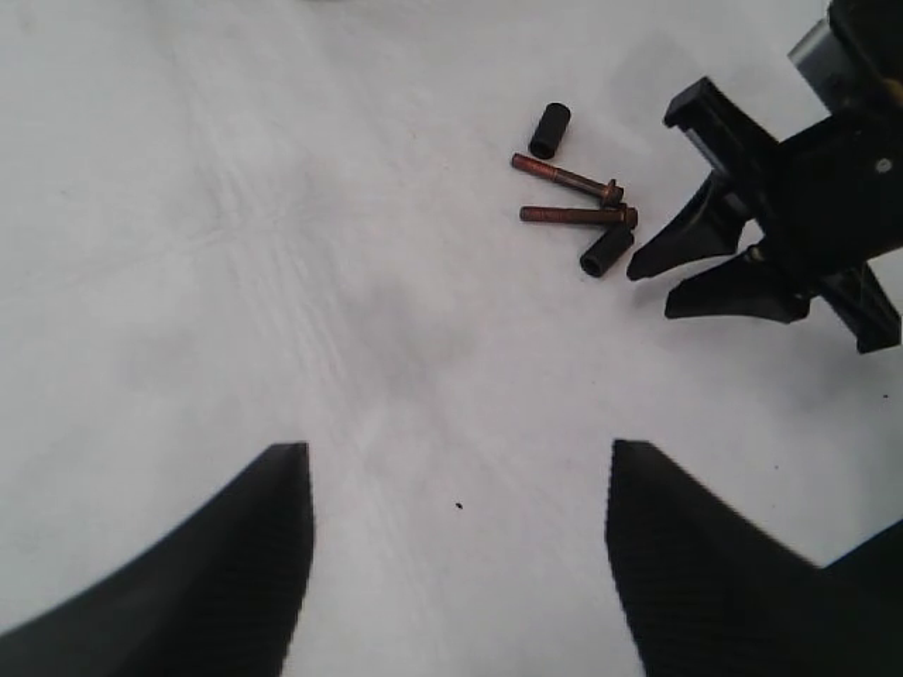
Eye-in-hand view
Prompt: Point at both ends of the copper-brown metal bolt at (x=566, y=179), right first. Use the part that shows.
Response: (x=622, y=198) and (x=512, y=159)

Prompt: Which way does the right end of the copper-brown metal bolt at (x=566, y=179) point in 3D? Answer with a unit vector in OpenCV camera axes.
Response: [0.94, 0.33, 0.05]

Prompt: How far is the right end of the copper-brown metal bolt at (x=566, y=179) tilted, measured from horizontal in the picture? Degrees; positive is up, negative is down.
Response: -20

